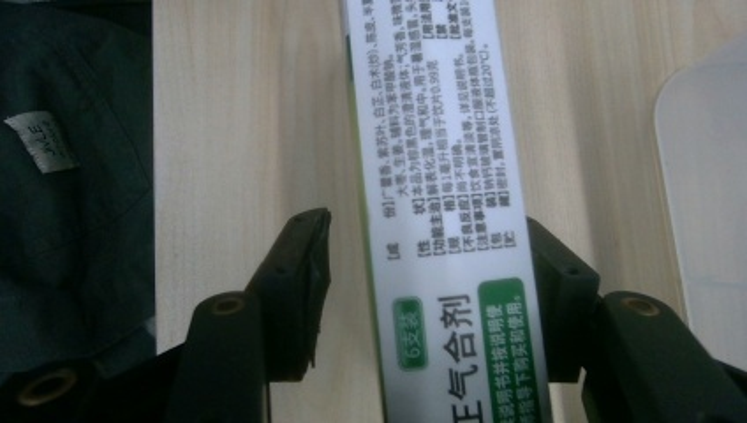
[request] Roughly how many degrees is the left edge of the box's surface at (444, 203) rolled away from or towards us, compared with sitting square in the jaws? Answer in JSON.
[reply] {"direction": "towards", "degrees": 2}
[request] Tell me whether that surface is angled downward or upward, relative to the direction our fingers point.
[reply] up
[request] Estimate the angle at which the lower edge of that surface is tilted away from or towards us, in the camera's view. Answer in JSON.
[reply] {"direction": "towards", "degrees": 6}
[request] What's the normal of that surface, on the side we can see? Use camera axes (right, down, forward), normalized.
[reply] (0.04, -0.09, -1.00)
